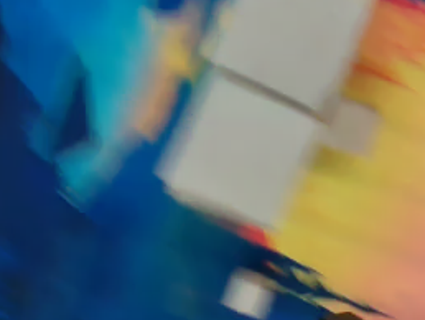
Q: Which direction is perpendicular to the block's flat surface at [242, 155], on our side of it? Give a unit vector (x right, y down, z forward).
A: (-0.18, 0.22, -0.96)
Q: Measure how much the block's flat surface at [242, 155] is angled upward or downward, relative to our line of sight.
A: 12° downward
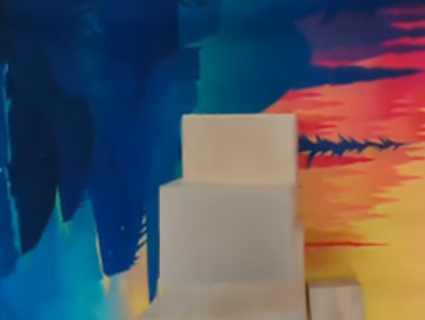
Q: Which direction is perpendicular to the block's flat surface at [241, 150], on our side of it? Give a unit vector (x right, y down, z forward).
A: (-0.13, 0.06, -0.99)
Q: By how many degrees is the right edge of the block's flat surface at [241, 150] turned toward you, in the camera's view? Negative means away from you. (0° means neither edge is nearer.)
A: 5
